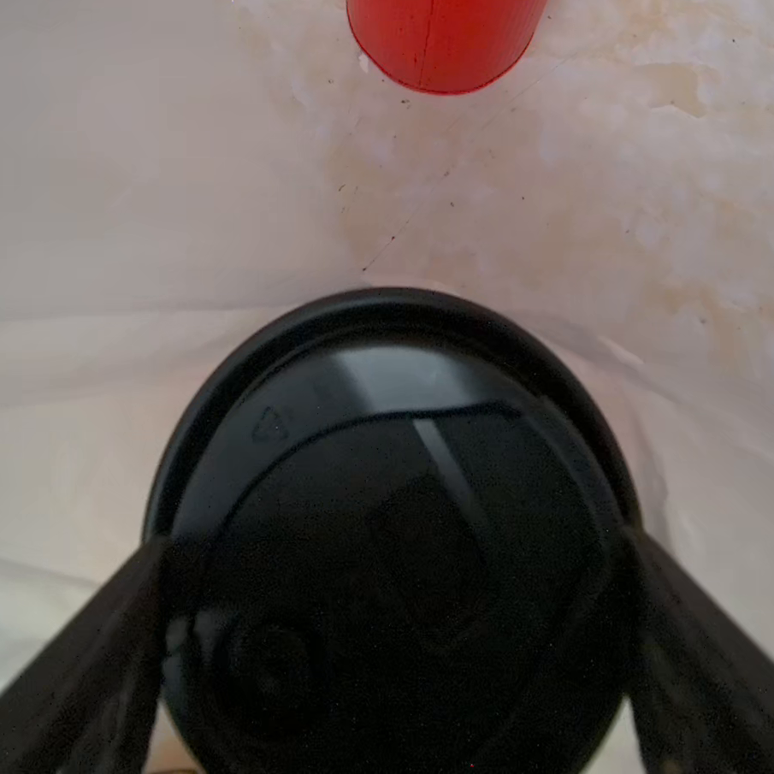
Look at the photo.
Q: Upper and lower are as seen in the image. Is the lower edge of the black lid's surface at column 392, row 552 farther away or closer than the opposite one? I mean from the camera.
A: farther away
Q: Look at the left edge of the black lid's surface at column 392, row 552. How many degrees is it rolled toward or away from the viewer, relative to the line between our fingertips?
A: 3 degrees away from the viewer
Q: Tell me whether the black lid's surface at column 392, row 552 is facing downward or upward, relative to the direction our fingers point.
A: upward
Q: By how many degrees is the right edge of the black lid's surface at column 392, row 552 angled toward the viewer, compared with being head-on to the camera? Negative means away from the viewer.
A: 2
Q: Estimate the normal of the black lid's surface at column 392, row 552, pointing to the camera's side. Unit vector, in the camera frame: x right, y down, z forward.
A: x=-0.04, y=0.09, z=-0.99
